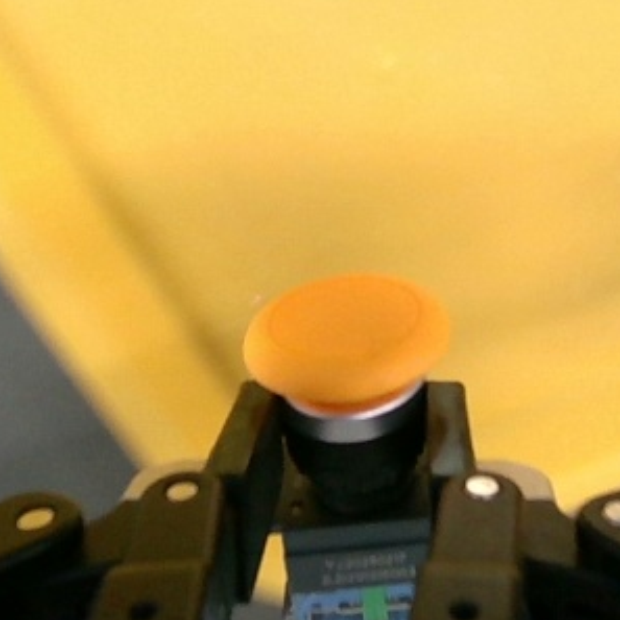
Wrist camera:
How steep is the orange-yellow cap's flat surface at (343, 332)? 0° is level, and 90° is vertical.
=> 83 degrees
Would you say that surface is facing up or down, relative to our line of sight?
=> up
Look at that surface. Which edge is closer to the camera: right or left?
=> right
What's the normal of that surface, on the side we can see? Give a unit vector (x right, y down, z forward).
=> [-0.14, -0.79, -0.59]
